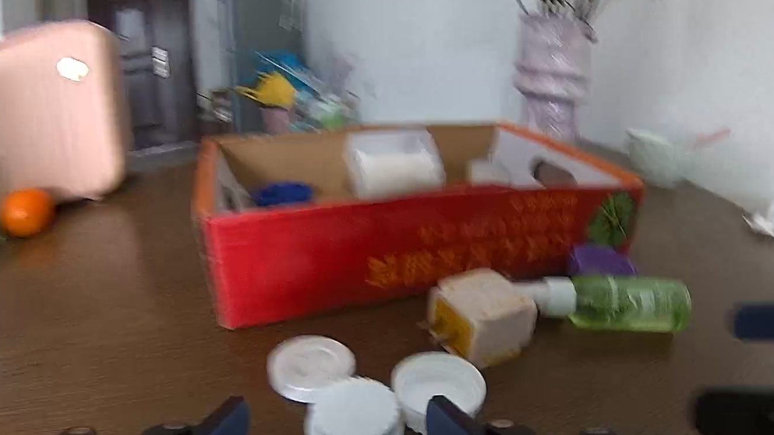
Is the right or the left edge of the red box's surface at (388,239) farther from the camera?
Right.
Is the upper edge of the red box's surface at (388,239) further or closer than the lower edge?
Closer.
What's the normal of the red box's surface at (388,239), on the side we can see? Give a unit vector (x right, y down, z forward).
x=0.35, y=0.40, z=-0.85
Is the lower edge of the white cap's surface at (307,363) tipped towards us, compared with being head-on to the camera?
Yep.
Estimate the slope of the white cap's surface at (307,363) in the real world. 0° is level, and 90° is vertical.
2°.
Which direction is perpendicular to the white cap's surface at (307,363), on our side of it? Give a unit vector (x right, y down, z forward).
x=0.01, y=-0.91, z=-0.41
